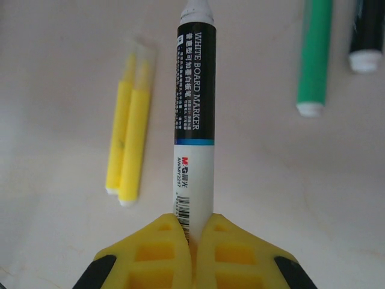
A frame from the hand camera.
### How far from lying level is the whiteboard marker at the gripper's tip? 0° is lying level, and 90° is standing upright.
1°

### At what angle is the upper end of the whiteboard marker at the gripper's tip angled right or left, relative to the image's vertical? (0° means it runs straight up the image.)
right by 1°

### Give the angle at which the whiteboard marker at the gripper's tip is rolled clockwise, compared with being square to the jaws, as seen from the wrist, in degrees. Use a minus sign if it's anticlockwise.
0

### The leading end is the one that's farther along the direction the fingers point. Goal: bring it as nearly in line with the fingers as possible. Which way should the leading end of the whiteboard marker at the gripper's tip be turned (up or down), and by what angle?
turn it down by 64°

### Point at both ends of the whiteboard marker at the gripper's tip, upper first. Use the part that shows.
column 196, row 0 and column 193, row 247

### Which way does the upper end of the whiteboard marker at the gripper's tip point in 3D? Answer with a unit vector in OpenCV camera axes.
(0.01, -1.00, -0.01)

